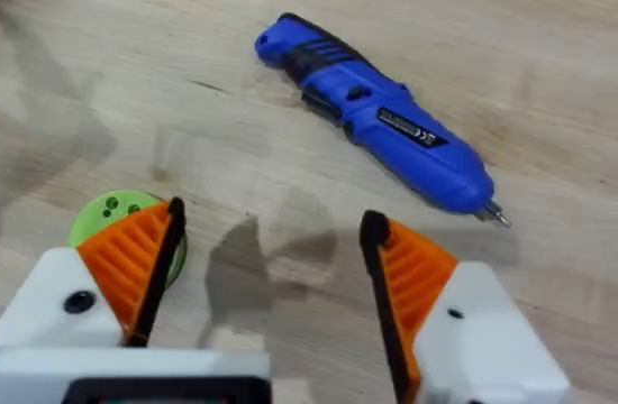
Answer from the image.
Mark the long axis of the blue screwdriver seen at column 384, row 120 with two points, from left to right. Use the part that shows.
column 270, row 21 and column 507, row 227

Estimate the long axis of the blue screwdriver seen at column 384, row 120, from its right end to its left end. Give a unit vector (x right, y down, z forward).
x=-0.71, y=-0.70, z=0.12

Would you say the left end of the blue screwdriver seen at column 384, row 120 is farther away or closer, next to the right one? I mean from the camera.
farther away

